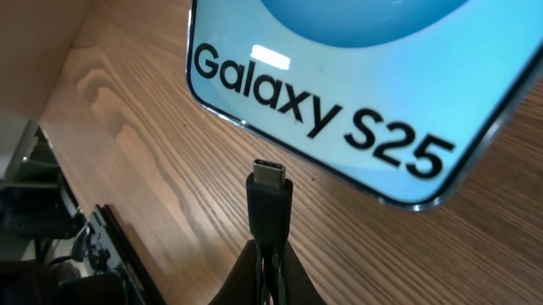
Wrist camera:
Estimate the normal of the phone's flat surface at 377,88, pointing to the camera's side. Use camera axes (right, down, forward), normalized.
(-0.52, 0.28, -0.80)

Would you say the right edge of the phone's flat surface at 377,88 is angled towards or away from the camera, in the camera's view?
Towards

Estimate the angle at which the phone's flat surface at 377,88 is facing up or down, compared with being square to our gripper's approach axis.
Up by 5°

